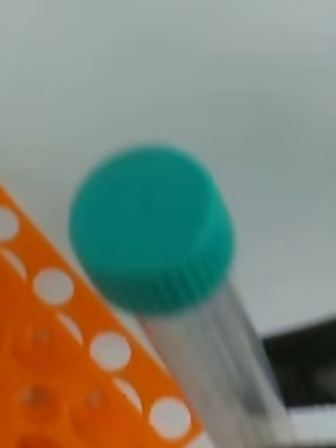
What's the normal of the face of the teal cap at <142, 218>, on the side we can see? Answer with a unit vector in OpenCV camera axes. [-0.06, -0.40, -0.91]
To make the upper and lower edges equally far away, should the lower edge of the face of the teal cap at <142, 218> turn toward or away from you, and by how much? Turn it away from me by 24°
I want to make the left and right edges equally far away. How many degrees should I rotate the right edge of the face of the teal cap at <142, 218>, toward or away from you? Turn it away from me by 5°
